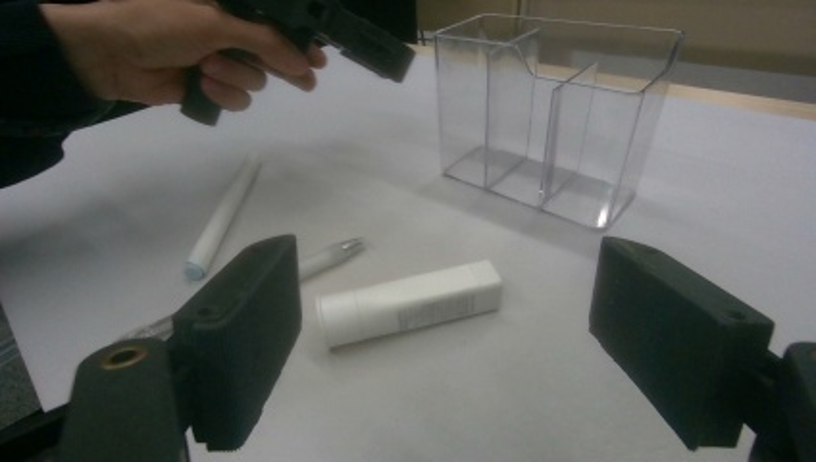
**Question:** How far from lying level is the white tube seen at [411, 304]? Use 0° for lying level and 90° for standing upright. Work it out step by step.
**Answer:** Ends: right [501, 283]; left [320, 325]
Axis, left to right (right, down, forward): (0.96, -0.19, 0.20)
Up: (-0.08, -0.78, -0.62)
Result: 3 degrees.

